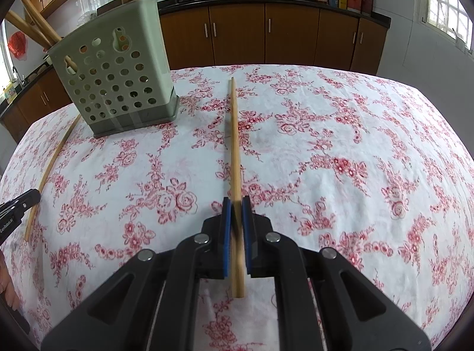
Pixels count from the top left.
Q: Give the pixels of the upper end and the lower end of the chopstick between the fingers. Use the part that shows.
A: <233, 77> and <239, 297>
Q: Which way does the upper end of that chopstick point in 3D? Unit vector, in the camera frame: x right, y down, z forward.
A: x=-0.03, y=-0.82, z=0.57
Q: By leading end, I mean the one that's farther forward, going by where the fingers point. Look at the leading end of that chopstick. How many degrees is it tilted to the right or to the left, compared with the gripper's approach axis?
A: 2 deg to the left.
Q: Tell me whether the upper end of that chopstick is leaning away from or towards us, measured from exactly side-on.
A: Away from us.
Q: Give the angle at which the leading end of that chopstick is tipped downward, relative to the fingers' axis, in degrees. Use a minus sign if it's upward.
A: -36
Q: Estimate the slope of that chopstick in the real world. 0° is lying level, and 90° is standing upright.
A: 0 deg.
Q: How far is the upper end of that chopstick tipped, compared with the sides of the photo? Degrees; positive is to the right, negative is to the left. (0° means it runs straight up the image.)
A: -2
